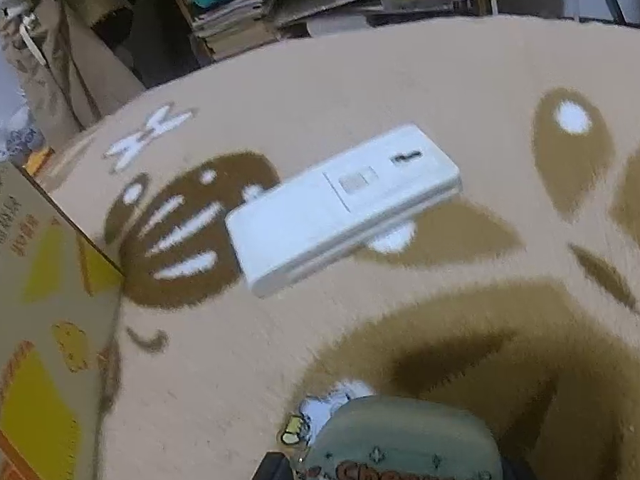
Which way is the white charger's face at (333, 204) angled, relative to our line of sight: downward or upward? up
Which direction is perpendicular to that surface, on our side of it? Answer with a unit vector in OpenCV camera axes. x=-0.31, y=-0.58, z=-0.75
